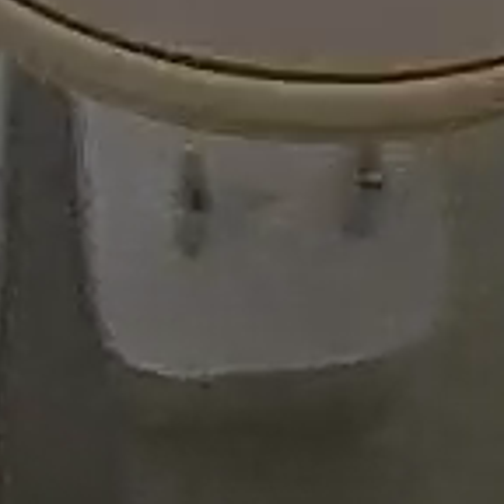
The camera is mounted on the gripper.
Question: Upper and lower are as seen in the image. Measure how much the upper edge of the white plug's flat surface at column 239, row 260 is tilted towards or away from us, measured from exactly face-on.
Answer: away from us by 8°

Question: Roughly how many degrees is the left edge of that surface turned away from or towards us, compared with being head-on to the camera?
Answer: towards us by 1°

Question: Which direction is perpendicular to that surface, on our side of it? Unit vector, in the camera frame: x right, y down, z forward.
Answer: x=0.03, y=-0.14, z=-0.99

